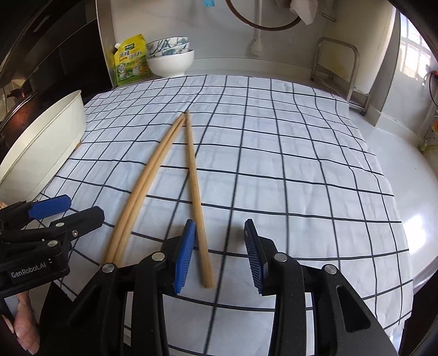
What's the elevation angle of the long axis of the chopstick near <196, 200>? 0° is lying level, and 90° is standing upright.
0 degrees.
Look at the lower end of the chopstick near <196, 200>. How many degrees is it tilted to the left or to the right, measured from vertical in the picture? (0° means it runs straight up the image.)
7 degrees to the right.
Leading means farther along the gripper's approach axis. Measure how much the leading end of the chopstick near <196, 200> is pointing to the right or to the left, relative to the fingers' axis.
13 degrees to the left.
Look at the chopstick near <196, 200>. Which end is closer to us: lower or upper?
The lower end.
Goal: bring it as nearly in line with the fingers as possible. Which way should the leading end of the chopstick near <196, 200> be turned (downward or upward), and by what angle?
Turn it 37 degrees downward.
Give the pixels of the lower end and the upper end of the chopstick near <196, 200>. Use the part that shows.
<210, 287> and <187, 111>
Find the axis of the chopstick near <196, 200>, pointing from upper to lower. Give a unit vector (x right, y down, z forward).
[0.18, 0.74, -0.65]
